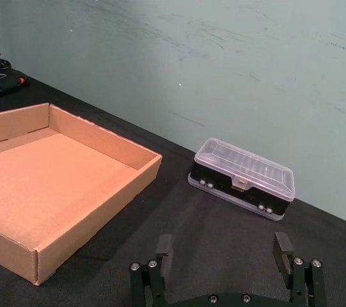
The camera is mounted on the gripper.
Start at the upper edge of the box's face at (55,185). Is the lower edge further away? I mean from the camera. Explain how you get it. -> Normal (right, down, forward): [0.25, -0.84, -0.49]
Result: no
